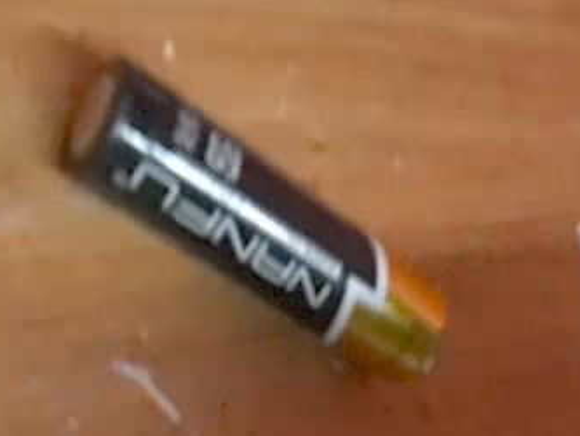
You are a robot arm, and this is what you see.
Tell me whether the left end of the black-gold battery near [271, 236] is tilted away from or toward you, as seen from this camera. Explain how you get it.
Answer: Ends: left [82, 102]; right [439, 355]
Axis, right to left (right, down, forward): (-0.78, -0.48, -0.40)
Result: toward me
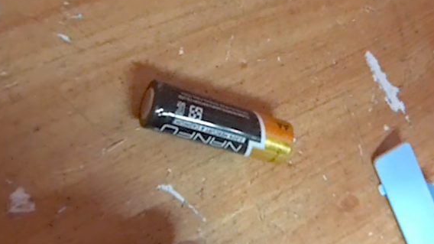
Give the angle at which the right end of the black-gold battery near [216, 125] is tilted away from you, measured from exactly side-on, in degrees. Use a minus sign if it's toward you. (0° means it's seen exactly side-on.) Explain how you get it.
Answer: Ends: right [292, 147]; left [141, 101]
Axis, left to right (right, down, forward): (0.89, 0.26, 0.38)
Result: 23
